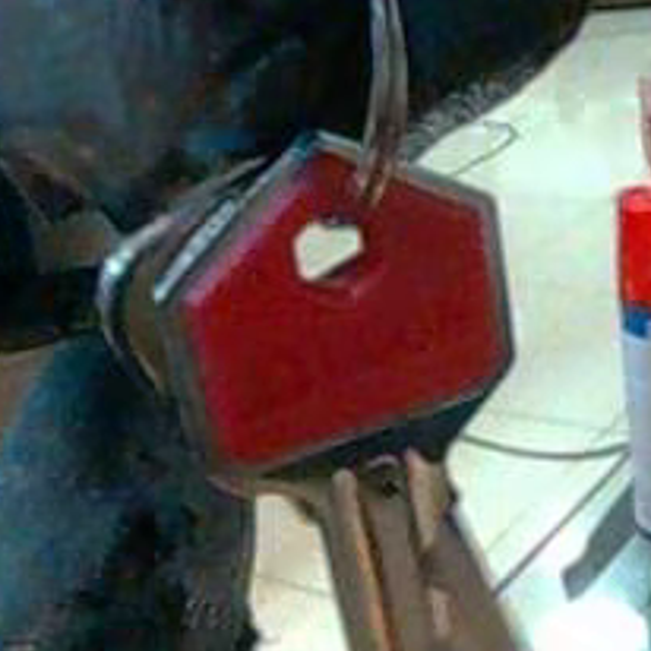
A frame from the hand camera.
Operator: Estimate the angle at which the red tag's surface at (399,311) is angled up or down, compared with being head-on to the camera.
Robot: down by 17°
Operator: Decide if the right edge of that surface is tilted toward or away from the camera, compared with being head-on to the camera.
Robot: away from the camera
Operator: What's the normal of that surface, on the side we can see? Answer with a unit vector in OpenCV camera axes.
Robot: [0.58, 0.24, -0.78]
